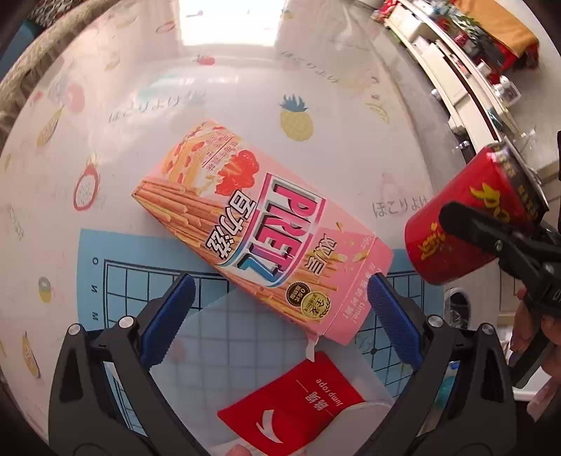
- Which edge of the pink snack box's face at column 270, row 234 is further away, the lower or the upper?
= The upper edge
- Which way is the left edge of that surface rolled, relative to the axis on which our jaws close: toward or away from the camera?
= Toward the camera
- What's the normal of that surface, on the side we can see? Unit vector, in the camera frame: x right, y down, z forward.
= [0.19, -0.20, -0.96]
